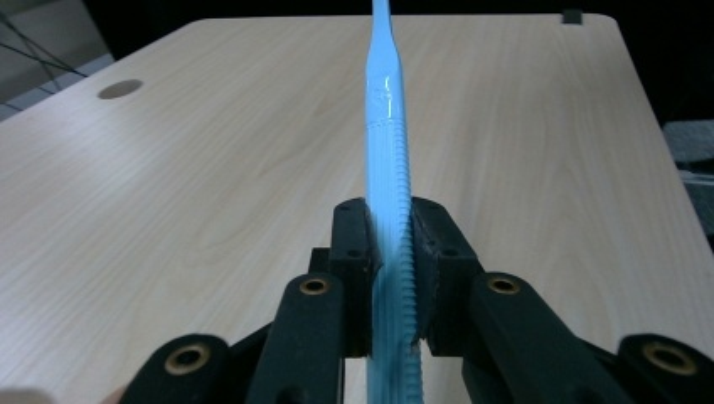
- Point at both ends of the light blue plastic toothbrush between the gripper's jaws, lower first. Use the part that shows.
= (398, 403) and (382, 0)
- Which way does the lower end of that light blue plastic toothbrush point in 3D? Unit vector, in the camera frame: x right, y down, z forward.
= [0.00, 0.90, -0.44]
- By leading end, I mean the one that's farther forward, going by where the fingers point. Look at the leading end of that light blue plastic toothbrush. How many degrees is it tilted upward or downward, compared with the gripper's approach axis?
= upward by 46°
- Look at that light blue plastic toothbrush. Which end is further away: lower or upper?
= the upper end
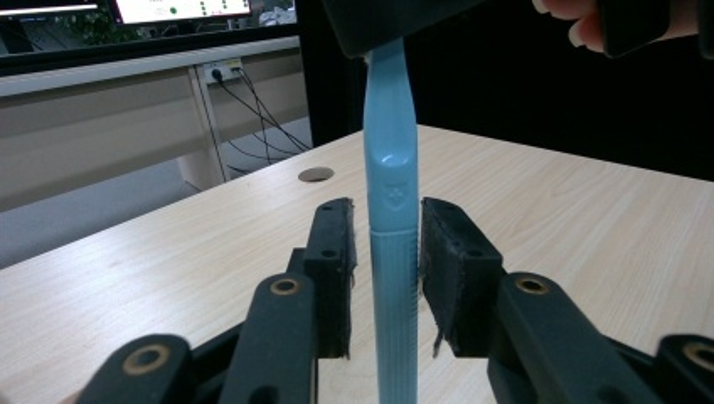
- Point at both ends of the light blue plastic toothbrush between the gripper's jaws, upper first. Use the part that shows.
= (388, 40) and (400, 403)
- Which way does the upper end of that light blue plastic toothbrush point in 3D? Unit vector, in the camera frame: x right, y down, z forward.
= [-0.07, -0.94, -0.35]
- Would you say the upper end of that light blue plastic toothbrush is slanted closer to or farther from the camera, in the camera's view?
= closer to the camera
